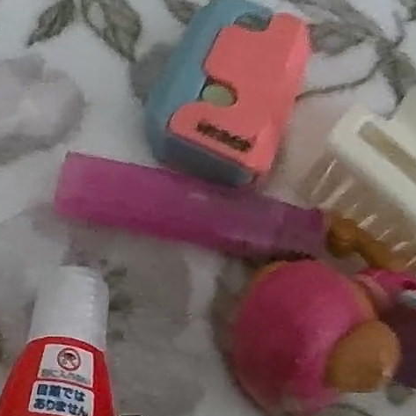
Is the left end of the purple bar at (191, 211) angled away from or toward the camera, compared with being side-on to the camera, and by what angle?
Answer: 5° toward
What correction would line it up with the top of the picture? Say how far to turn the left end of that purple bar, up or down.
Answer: turn it 14° down
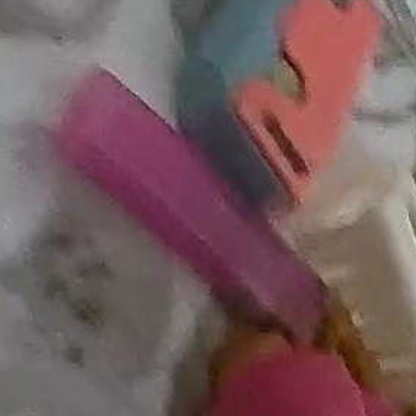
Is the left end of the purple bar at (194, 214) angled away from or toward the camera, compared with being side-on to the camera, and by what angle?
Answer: 30° toward
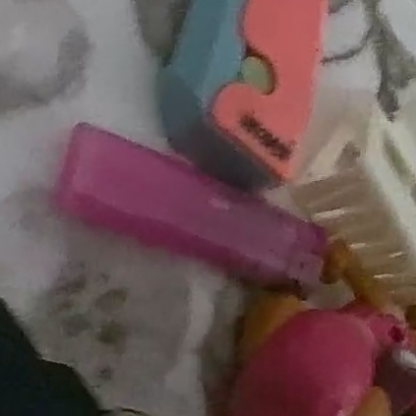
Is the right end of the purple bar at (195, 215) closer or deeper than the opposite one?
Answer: deeper
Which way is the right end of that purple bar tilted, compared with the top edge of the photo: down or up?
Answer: down
